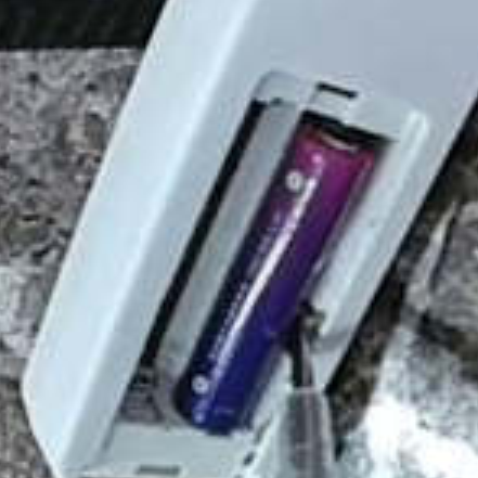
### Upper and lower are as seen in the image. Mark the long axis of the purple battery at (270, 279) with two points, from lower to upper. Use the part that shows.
(201, 428) and (339, 131)

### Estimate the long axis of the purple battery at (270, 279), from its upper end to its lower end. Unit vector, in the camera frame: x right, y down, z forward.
(-0.38, 0.85, 0.36)

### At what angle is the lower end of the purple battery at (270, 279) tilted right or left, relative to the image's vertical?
25 degrees left

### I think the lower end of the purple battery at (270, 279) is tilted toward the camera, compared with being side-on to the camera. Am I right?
no

